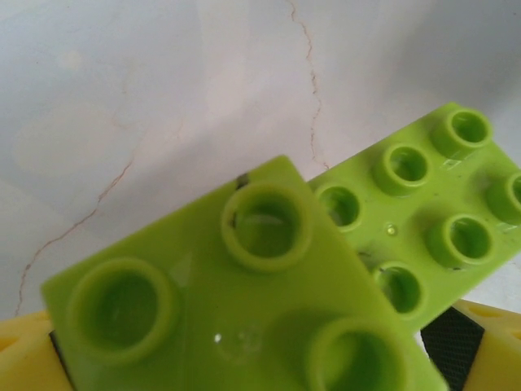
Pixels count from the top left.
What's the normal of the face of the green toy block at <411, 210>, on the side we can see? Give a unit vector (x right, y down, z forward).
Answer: x=0.04, y=-0.32, z=-0.95
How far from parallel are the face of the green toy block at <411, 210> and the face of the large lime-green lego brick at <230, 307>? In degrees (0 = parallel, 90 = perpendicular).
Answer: 4 degrees
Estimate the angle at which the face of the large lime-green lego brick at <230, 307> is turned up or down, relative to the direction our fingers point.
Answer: 45 degrees up
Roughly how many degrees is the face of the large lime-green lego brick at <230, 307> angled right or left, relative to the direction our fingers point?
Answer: 1 degree left
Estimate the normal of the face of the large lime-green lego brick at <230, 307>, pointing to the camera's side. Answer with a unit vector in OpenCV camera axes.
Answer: x=-0.03, y=-0.33, z=-0.94
